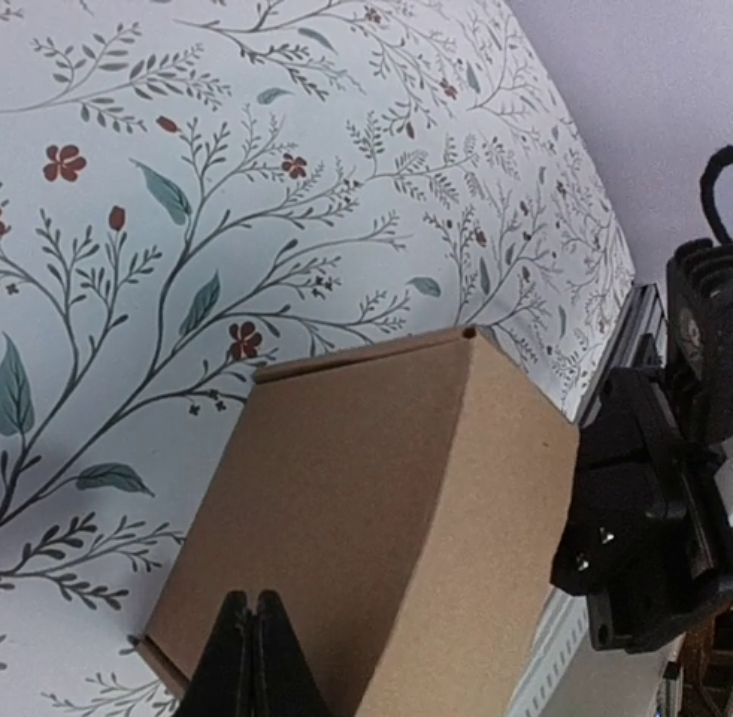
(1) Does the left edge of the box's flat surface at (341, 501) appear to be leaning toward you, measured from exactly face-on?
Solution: no
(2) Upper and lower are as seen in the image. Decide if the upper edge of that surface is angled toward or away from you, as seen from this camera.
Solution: away
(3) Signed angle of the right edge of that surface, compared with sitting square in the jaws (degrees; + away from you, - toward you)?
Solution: -50
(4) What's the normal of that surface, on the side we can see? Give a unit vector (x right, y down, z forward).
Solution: x=-0.66, y=-0.50, z=-0.56
